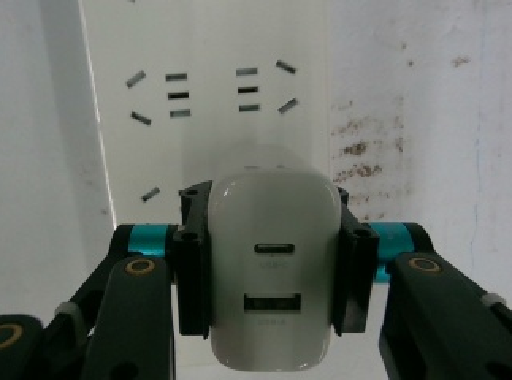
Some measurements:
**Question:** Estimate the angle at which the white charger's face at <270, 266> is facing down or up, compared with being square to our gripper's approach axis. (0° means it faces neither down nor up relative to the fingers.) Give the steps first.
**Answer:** Normal (right, down, forward): [0.08, 0.21, -0.97]
Fingers: [-0.09, -0.30, 0.95]
Result: Up by 5 deg.

